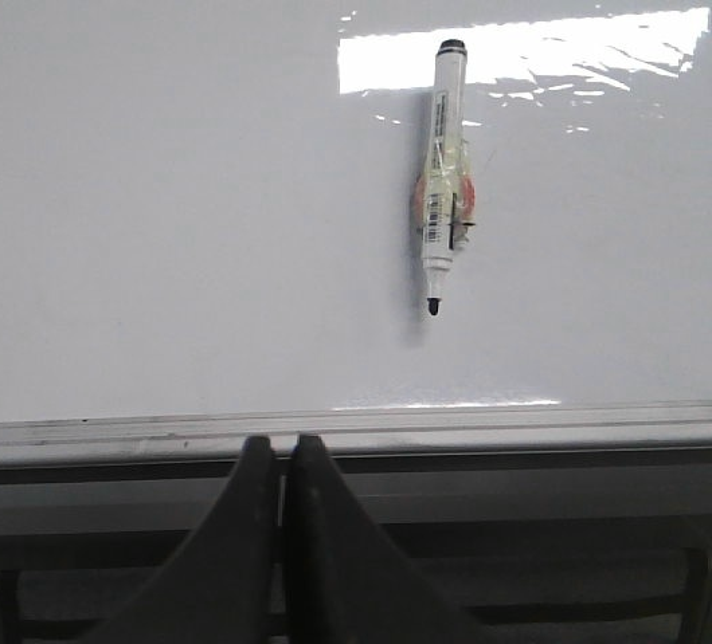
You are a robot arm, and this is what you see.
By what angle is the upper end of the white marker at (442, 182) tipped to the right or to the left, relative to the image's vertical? 4° right
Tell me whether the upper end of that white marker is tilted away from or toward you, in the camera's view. Away
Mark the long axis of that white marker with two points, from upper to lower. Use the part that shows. (452, 39) and (434, 314)
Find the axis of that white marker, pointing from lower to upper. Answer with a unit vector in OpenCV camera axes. x=0.09, y=-0.98, z=0.16
